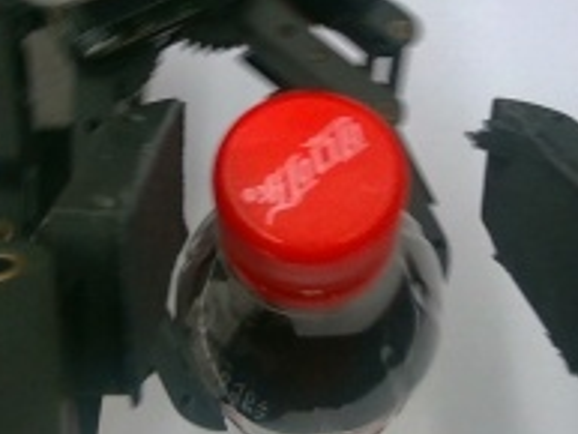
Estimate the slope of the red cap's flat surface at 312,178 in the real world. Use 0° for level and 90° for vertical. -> 3°
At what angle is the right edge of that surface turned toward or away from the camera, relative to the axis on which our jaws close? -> 2° toward the camera
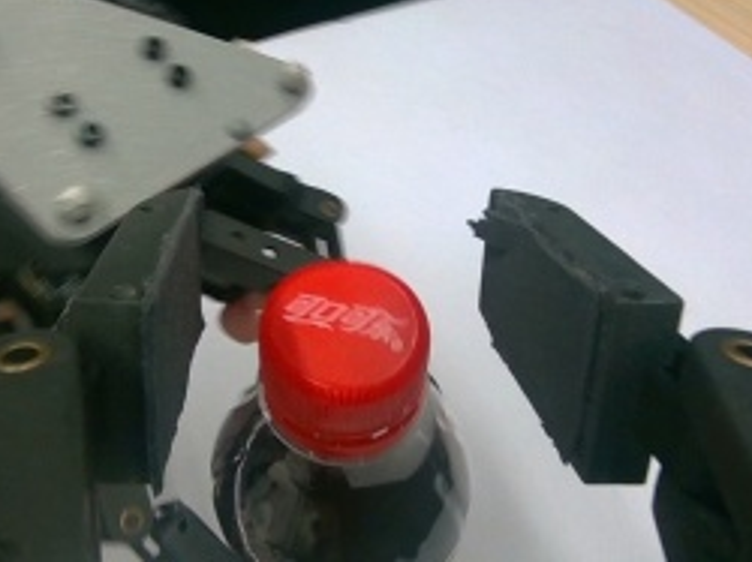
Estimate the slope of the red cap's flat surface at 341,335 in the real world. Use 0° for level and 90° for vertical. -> 4°
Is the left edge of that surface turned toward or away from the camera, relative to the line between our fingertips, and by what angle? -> 2° away from the camera
